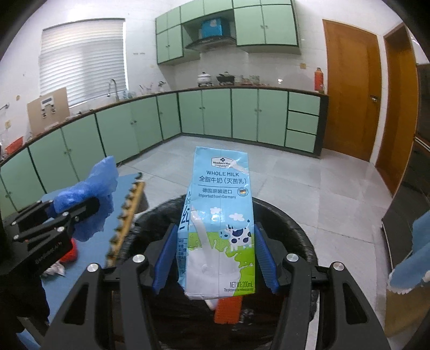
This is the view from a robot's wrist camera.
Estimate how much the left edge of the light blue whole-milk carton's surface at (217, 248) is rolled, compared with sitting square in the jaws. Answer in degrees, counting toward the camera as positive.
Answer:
4
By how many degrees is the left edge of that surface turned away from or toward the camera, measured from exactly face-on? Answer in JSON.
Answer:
{"direction": "toward", "degrees": 5}
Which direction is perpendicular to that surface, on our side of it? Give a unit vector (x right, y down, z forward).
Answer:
x=0.08, y=-0.53, z=-0.85
